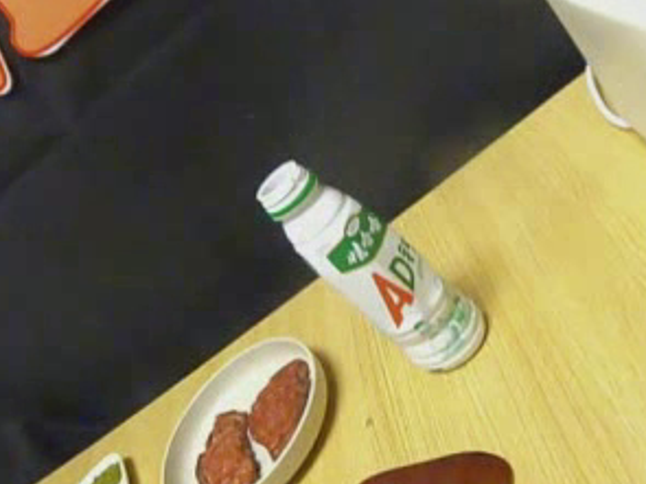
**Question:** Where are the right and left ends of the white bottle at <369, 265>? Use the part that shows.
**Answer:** <470, 355> and <270, 174>

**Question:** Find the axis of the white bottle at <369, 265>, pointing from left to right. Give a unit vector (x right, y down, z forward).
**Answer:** (0.67, 0.68, 0.30)

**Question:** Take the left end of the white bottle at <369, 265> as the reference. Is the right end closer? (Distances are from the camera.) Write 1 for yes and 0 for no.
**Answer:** 0

